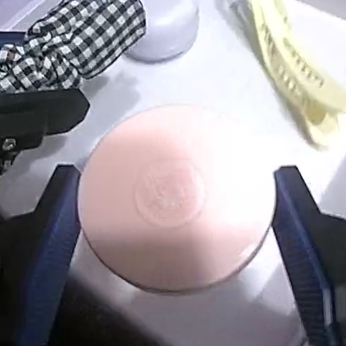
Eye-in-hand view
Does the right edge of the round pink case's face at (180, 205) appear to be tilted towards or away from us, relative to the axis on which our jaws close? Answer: Towards
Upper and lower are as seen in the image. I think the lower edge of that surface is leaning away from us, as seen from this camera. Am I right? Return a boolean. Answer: False
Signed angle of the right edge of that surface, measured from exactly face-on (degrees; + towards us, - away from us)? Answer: 7
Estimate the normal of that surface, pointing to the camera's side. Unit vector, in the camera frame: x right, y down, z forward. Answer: (-0.14, -0.32, -0.94)
